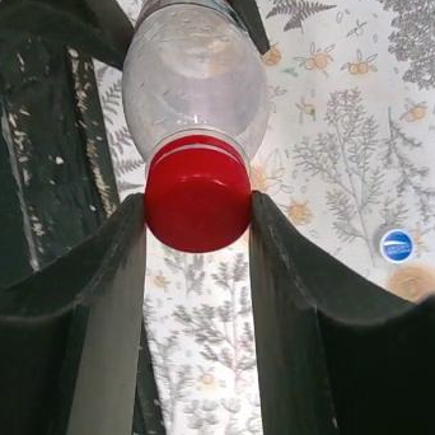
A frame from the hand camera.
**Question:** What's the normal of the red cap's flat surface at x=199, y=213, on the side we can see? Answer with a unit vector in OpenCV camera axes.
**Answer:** [0.08, 0.61, -0.79]

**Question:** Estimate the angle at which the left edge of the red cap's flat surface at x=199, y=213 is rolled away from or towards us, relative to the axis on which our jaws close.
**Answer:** towards us by 4°

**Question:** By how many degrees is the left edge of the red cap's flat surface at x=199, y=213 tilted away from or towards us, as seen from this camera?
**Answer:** towards us by 4°

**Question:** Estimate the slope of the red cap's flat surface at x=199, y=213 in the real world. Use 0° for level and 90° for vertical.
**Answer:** 30°

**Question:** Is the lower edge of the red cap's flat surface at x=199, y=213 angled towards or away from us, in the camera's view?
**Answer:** away from us

